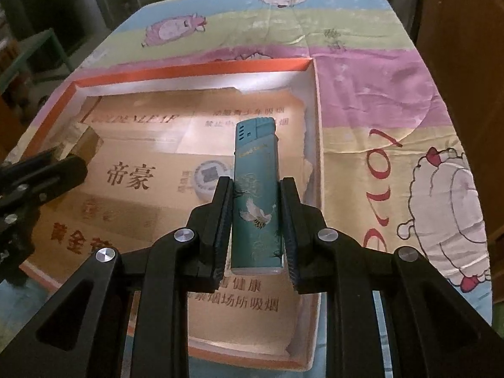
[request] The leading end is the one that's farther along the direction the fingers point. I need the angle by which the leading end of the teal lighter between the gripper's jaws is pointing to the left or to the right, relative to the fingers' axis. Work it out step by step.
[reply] Ends: upper (256, 117); lower (256, 274)
Axis, lower to upper (right, down, forward): [0.01, -0.91, 0.41]
Fingers: [0.02, -0.51, 0.86]
Result: 0°
